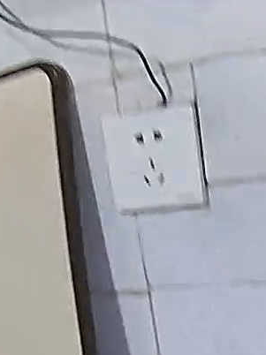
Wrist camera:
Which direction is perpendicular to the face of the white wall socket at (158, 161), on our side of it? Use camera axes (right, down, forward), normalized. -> [-0.46, 0.14, -0.88]
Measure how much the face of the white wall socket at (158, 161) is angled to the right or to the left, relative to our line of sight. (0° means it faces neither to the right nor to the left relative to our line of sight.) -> To the left by 25°
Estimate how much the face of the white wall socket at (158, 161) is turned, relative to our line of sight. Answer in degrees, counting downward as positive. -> 7
